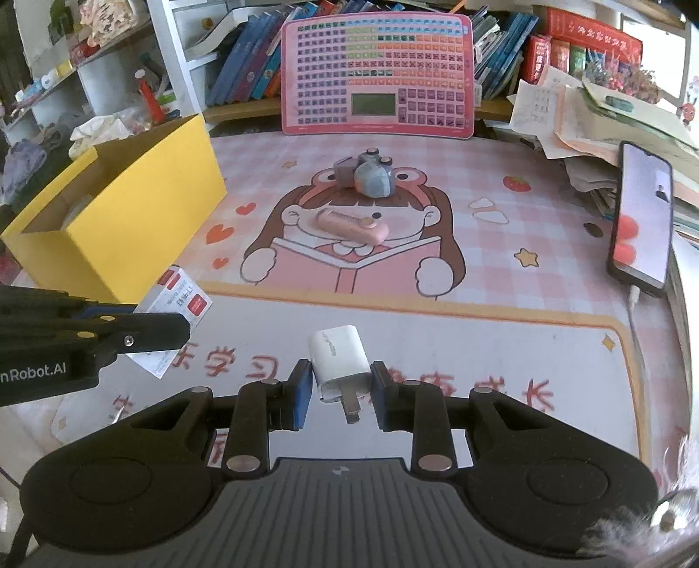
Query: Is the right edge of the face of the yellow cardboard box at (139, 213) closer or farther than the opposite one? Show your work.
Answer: Normal (right, down, forward): [0.97, 0.10, -0.21]
Result: farther
